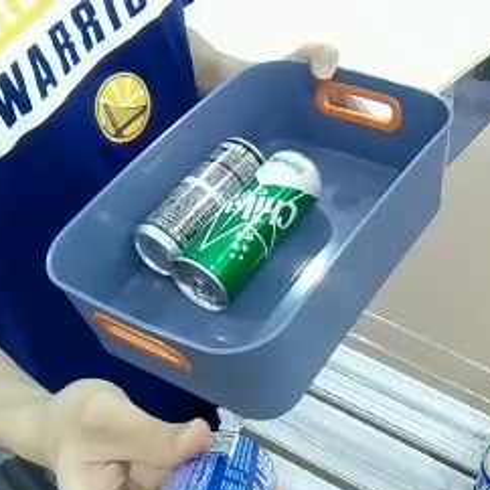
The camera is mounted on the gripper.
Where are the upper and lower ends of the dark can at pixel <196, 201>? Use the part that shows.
<252, 144> and <142, 259>
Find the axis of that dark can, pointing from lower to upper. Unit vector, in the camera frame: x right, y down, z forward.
(0.60, -0.68, 0.42)
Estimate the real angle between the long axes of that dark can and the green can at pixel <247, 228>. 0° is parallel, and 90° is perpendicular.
2 degrees
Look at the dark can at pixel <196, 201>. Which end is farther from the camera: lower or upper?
upper
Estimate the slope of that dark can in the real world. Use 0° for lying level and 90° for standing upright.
4 degrees
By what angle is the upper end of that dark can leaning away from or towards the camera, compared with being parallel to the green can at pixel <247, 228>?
1 degree towards
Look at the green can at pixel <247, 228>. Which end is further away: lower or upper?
upper
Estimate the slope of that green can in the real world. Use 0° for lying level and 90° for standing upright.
3 degrees
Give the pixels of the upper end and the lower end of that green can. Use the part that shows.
<309, 160> and <188, 297>
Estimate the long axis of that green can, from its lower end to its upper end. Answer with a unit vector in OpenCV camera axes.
(0.58, -0.68, 0.45)
